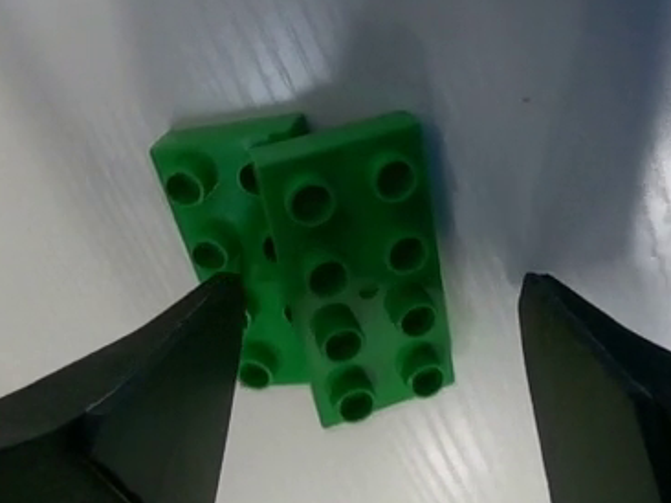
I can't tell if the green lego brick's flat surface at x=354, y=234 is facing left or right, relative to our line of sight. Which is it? Right
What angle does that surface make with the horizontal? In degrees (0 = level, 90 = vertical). 21 degrees
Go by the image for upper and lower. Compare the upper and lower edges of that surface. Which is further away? Lower
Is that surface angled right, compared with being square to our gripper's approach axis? Yes
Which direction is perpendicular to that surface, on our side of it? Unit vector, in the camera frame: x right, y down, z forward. (0.13, 0.48, -0.87)
